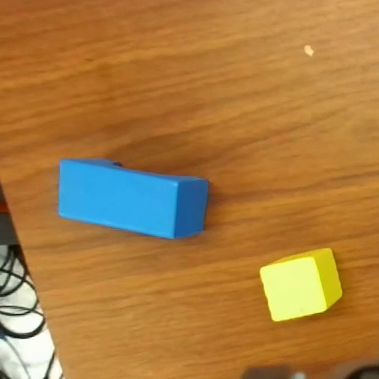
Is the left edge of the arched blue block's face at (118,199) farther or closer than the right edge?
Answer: Farther.
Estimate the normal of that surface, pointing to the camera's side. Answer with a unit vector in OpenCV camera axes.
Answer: (-0.50, 0.06, -0.86)
